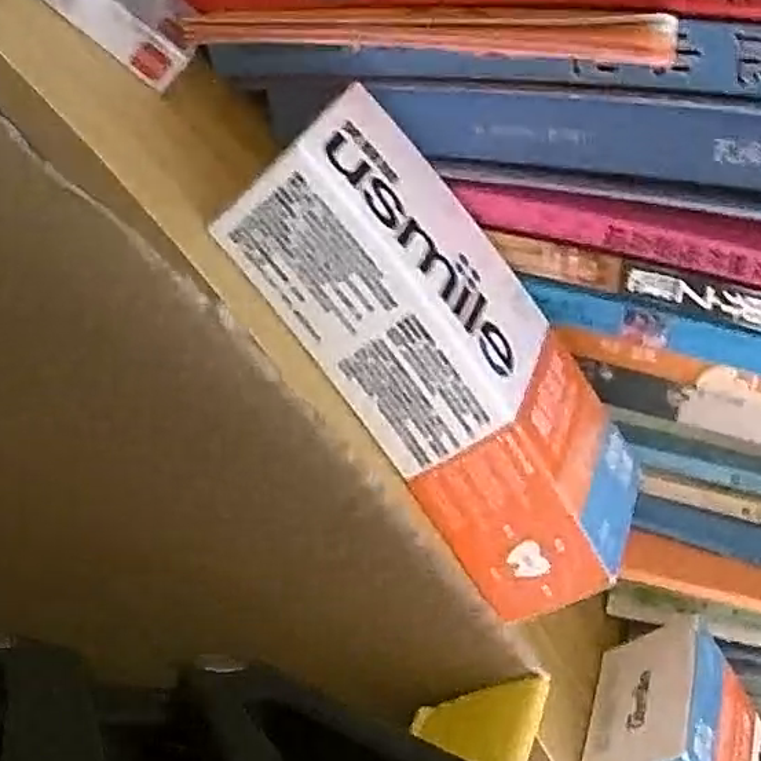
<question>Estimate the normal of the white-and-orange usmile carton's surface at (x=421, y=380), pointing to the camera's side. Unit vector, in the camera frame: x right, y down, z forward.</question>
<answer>x=-0.19, y=0.42, z=-0.89</answer>
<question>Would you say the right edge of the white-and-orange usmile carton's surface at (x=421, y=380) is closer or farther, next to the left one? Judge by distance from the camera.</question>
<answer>closer</answer>
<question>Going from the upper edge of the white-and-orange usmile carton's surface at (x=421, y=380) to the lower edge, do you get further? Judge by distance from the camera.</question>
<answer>yes</answer>
